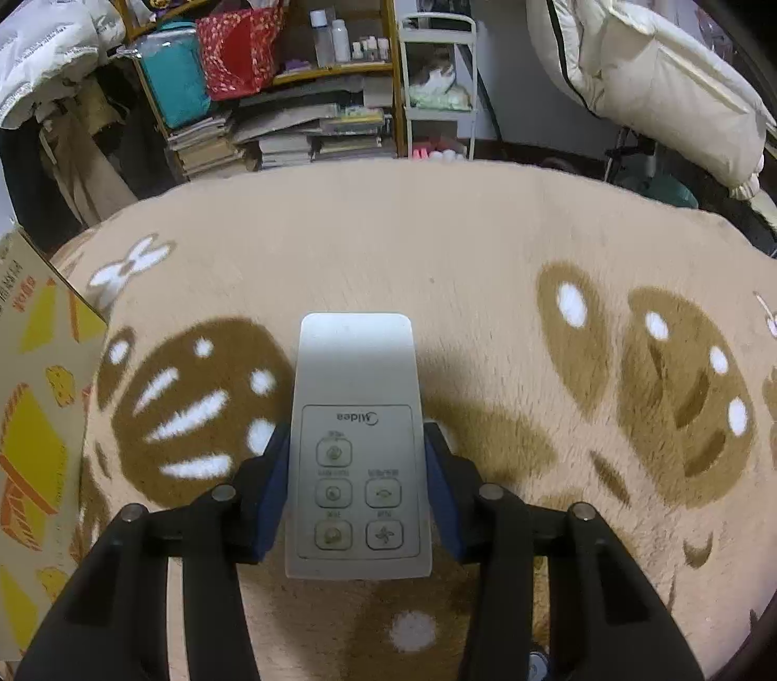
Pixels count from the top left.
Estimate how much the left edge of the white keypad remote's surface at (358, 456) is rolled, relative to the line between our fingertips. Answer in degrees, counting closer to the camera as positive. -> -1
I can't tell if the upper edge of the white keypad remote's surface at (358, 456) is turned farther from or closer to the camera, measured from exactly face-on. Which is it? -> Farther
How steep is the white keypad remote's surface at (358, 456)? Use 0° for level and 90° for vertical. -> 6 degrees
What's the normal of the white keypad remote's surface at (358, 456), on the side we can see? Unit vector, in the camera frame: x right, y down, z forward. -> (0.07, -0.55, -0.83)
